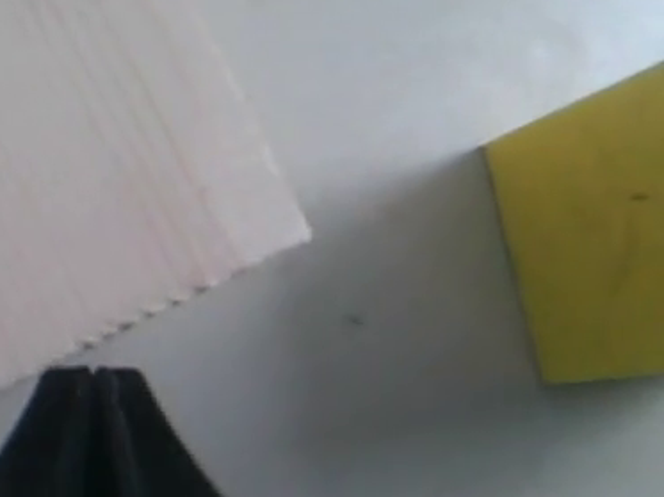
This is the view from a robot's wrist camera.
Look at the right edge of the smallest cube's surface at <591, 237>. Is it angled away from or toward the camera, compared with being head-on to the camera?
Toward the camera.

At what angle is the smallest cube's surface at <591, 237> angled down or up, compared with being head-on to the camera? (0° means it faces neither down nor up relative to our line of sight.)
Down by 5°.

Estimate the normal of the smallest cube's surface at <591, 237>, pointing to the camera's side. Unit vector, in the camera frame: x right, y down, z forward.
[-0.83, 0.07, -0.56]

